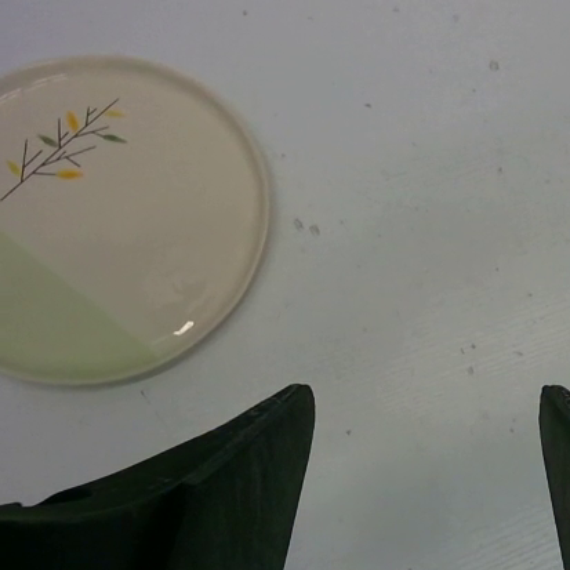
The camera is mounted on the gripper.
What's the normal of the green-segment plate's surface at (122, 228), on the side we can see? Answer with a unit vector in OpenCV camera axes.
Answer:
(-0.13, -0.25, -0.96)
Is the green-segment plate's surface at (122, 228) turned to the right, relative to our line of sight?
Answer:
no
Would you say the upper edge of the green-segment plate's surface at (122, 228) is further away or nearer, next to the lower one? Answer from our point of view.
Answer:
further away
